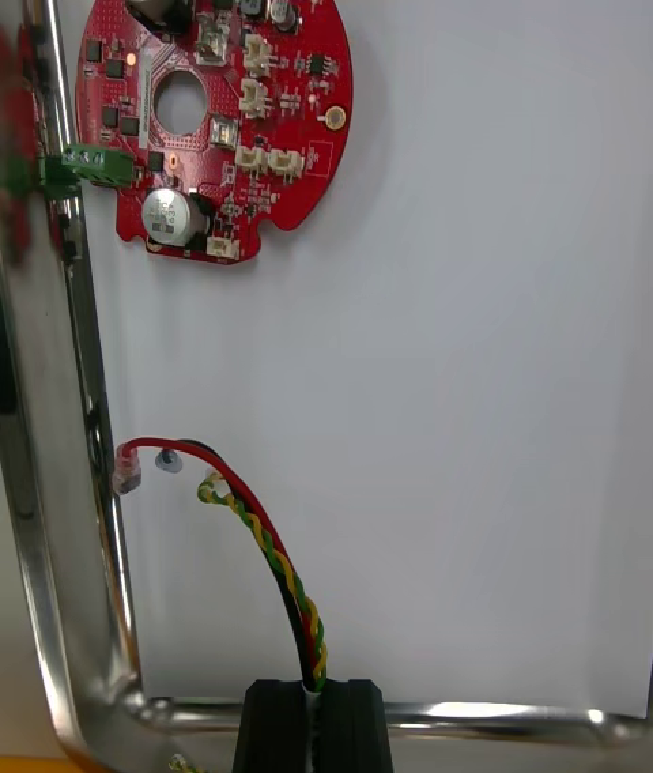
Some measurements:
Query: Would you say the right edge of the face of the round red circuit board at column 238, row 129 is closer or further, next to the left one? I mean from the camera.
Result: Closer
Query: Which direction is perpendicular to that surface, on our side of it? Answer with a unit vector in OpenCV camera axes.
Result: (-0.22, 0.16, -0.96)
